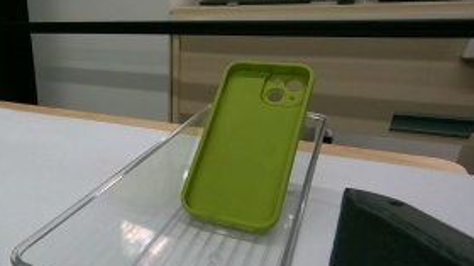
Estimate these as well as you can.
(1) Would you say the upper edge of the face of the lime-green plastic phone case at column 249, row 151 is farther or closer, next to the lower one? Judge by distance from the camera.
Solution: farther
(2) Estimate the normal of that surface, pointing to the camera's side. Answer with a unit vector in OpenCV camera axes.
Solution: [-0.06, -0.56, -0.83]
